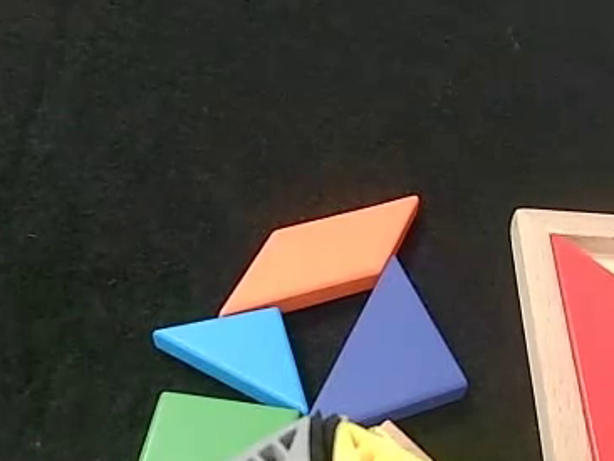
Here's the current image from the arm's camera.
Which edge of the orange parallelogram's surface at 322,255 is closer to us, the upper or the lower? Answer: lower
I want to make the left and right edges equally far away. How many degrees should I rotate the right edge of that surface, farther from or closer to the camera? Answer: 0 degrees
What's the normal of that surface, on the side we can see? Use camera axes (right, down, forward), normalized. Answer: (-0.01, -0.70, -0.71)
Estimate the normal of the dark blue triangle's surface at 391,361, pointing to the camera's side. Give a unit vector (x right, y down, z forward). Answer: (0.03, -0.65, -0.76)
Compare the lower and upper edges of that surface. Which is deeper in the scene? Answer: upper
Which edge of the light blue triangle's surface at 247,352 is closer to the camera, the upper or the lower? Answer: lower
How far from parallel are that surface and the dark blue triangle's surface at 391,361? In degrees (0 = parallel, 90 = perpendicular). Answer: 2 degrees
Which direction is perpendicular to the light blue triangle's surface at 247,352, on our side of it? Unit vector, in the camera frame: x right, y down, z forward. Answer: (0.00, -0.65, -0.76)
